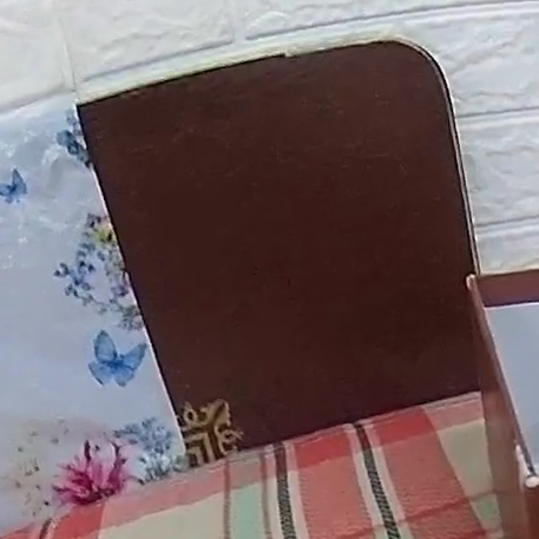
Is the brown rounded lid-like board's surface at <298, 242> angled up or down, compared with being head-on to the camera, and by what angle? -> 7° down
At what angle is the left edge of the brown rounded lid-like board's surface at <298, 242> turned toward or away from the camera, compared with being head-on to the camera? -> 6° toward
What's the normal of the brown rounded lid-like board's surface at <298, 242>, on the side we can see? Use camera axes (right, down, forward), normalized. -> [0.08, 0.14, -0.99]
